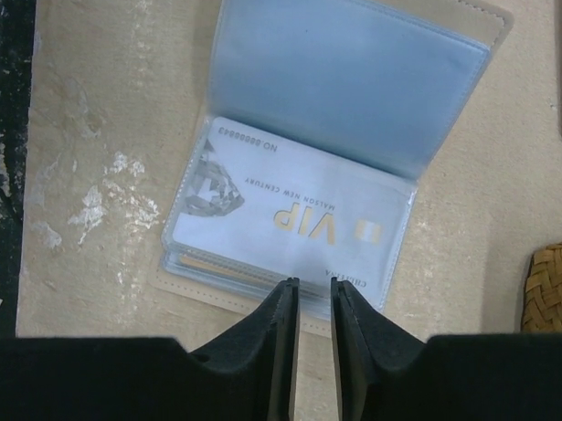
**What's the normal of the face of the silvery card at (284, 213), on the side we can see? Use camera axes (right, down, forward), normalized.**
x=0.04, y=-0.06, z=-1.00

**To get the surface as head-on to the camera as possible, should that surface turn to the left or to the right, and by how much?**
turn it to the left by 3 degrees

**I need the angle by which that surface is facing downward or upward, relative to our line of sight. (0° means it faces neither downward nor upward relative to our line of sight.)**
upward by 3 degrees

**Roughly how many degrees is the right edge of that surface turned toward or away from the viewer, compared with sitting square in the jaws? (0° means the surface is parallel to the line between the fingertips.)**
away from the viewer by 7 degrees

